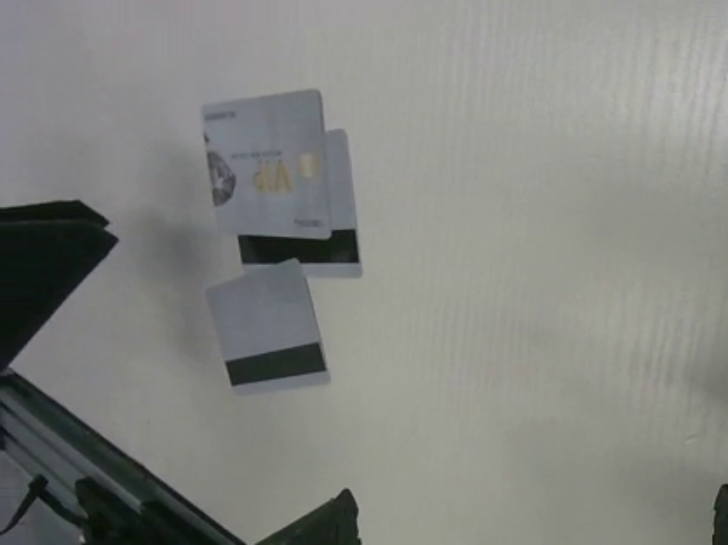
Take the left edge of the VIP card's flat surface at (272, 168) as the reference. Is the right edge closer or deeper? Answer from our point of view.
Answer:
Closer
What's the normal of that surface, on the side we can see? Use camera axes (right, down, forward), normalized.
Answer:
x=-0.79, y=0.10, z=-0.61
